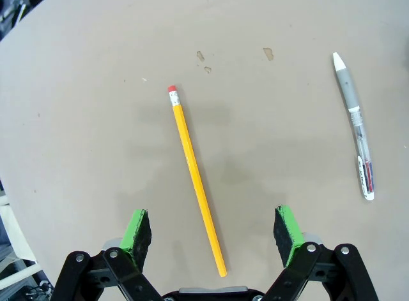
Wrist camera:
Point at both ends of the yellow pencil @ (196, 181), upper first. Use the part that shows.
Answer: (171, 85) and (224, 276)
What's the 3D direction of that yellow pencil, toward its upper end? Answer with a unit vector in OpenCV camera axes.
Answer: x=-0.25, y=-0.96, z=-0.10
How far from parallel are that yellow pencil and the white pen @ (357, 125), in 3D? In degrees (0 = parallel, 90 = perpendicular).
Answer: 4 deg
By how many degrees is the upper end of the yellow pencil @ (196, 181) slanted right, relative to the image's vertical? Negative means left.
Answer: -15
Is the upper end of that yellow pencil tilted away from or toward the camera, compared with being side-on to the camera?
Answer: Toward the camera
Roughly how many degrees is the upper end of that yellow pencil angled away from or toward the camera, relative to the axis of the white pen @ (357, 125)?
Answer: 0 deg
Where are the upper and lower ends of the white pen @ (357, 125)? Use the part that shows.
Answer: (335, 52) and (368, 200)
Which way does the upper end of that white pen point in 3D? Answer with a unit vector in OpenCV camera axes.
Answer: x=-0.32, y=-0.94, z=-0.11
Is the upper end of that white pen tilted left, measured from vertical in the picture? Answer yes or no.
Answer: Yes
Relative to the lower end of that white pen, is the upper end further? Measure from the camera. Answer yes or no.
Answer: No
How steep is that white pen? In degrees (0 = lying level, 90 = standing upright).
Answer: 1 deg
